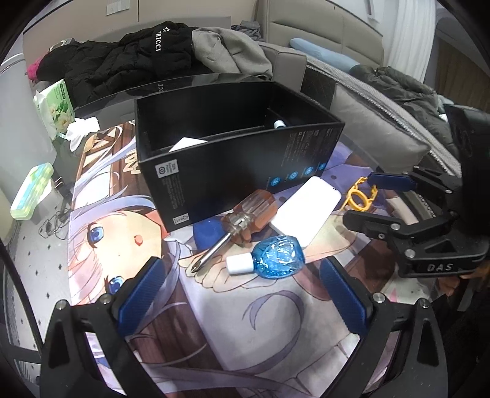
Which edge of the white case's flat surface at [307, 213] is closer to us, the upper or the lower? Lower
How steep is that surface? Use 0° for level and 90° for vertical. 2 degrees
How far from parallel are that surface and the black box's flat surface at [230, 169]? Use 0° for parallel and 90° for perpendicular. 88 degrees
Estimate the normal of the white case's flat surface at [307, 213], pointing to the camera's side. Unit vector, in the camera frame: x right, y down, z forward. x=0.11, y=-0.61, z=-0.78
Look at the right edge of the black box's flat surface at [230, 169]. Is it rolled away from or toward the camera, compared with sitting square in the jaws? Away
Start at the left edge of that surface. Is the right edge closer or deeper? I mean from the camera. Deeper
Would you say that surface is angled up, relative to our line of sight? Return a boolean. False
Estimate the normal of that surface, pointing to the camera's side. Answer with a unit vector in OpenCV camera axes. x=0.47, y=0.71, z=-0.53
